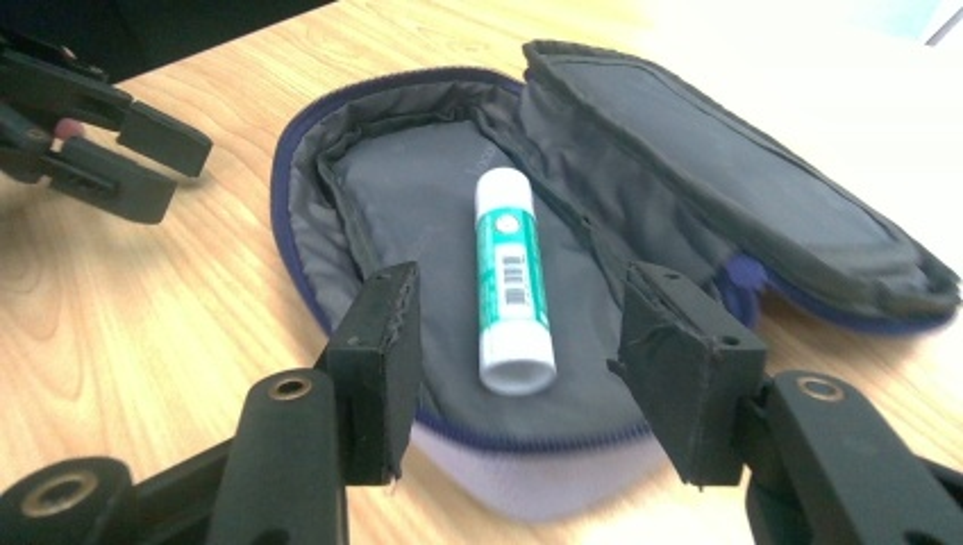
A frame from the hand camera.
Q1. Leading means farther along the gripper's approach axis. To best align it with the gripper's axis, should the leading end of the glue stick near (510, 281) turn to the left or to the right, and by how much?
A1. turn it 3° to the right

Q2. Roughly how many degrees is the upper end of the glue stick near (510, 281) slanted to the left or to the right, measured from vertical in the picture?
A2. 6° to the left

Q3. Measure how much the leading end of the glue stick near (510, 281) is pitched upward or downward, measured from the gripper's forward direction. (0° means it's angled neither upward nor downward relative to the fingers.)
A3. 32° upward

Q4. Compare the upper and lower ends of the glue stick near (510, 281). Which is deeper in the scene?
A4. the upper end

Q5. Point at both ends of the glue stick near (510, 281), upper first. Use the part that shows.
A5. (499, 168) and (522, 395)

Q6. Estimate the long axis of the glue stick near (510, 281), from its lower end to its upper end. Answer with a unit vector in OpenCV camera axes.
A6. x=-0.04, y=-0.77, z=0.64

